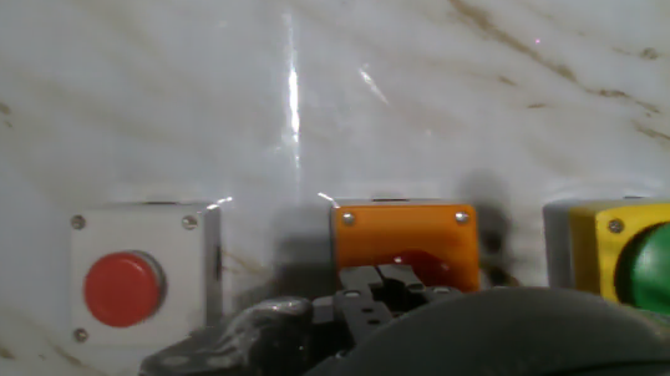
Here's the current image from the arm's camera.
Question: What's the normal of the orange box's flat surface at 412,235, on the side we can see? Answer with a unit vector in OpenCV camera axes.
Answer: x=0.07, y=-0.04, z=-1.00

